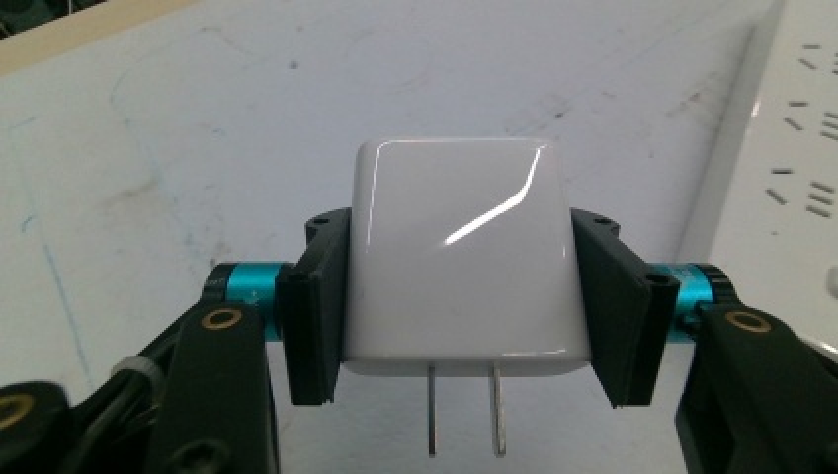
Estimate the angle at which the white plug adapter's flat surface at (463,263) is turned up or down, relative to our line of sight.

23 deg up

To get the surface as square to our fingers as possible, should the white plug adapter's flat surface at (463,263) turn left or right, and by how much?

Turn it 3 deg left

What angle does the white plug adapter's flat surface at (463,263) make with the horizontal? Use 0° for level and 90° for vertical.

4 deg

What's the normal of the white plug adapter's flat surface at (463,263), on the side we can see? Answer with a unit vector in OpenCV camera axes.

[0.03, -0.45, -0.89]

